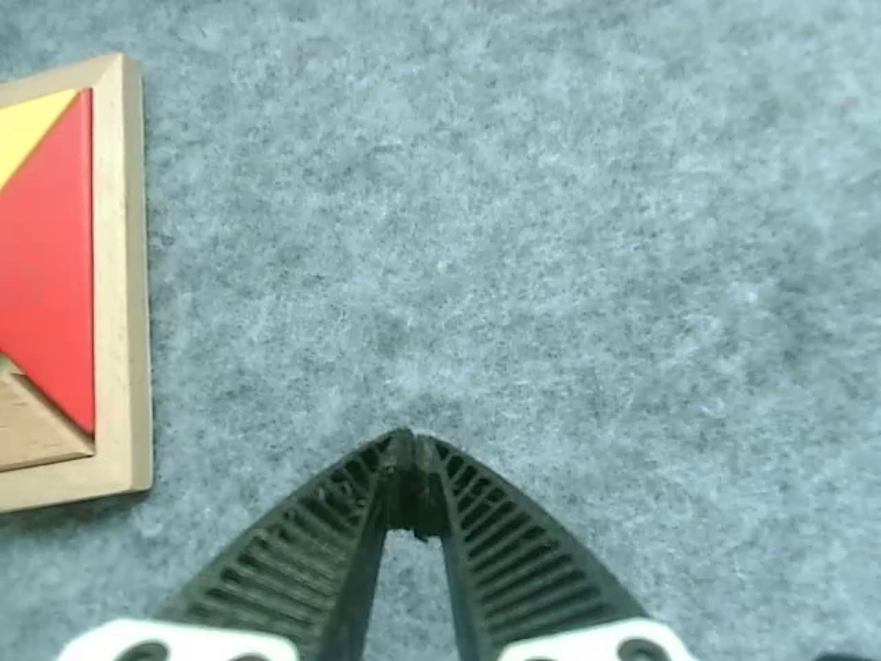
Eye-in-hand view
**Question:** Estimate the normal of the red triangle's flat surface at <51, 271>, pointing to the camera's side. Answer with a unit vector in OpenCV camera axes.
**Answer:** (-0.19, -0.20, -0.96)

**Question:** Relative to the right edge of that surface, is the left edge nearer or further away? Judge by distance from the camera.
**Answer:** further away

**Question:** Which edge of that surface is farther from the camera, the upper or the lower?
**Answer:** upper

